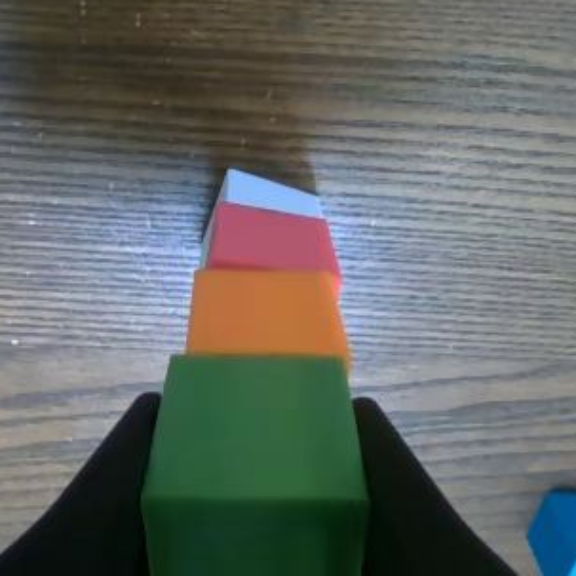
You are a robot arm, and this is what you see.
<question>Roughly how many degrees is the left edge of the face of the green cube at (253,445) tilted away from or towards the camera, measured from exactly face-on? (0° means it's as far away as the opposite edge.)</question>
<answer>Towards by 3°</answer>
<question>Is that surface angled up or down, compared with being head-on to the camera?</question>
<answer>Up</answer>
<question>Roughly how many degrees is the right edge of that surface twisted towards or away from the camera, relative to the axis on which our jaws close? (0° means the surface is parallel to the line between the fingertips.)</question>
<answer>Away by 1°</answer>
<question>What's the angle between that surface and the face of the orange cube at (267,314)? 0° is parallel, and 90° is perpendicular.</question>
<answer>3°</answer>
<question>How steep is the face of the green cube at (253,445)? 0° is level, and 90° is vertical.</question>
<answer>84°</answer>
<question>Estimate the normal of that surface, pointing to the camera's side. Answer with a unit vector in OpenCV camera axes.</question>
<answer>[0.07, -0.81, -0.59]</answer>
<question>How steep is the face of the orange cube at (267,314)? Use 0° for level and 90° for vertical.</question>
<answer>86°</answer>
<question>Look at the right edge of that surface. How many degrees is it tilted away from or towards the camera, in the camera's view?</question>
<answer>0°</answer>
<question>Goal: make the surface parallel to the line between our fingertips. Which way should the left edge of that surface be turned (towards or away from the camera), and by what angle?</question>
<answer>Turn it towards the camera by 2°</answer>
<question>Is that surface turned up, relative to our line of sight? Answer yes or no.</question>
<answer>Yes</answer>
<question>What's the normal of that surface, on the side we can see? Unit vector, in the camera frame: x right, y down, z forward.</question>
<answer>[0.02, -0.82, -0.57]</answer>
